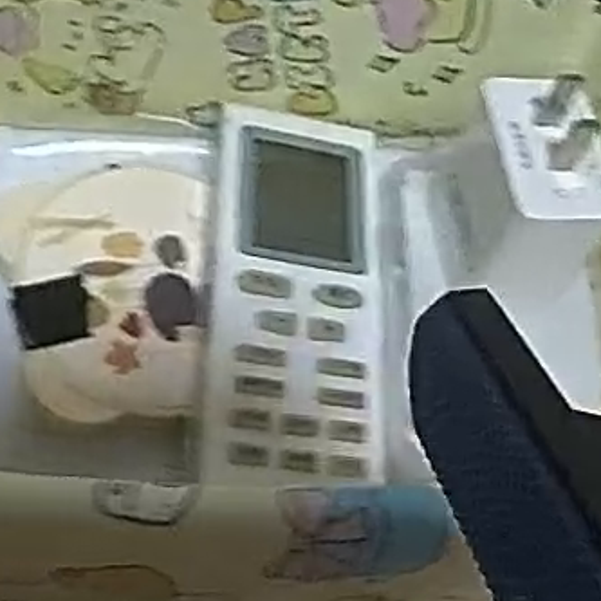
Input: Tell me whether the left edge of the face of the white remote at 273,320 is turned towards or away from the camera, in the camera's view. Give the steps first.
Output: Normal (right, down, forward): x=0.31, y=-0.46, z=-0.83
Result: towards the camera
